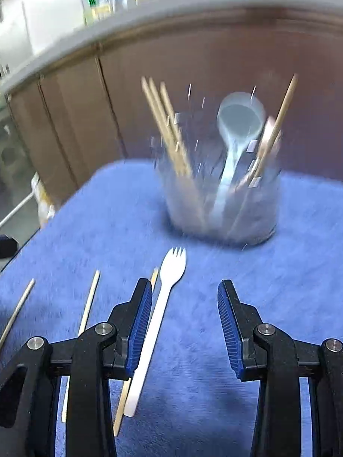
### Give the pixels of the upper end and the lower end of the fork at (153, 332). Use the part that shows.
(179, 247) and (127, 416)

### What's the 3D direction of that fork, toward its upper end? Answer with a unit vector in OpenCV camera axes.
[0.26, -0.72, 0.64]

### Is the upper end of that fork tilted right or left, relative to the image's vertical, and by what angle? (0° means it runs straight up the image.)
17 degrees right

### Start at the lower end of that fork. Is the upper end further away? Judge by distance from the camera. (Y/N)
Y

